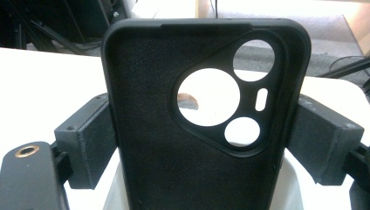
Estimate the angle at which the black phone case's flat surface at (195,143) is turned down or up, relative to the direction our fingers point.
down by 1°
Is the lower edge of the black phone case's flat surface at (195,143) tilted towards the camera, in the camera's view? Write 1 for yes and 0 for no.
0
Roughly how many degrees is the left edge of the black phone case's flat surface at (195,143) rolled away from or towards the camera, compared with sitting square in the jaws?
away from the camera by 1°
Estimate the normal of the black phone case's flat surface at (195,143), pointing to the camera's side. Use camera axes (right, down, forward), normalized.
[-0.02, 0.33, -0.94]
